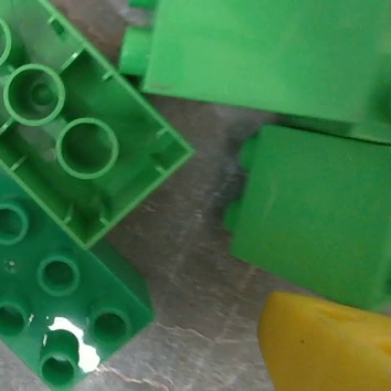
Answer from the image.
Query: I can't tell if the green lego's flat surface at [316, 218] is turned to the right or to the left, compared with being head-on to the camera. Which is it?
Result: Left.
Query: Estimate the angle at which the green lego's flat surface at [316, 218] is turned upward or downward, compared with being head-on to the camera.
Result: Down by 11 degrees.
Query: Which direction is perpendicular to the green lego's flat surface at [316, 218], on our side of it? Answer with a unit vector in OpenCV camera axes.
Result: x=-0.55, y=0.15, z=-0.82
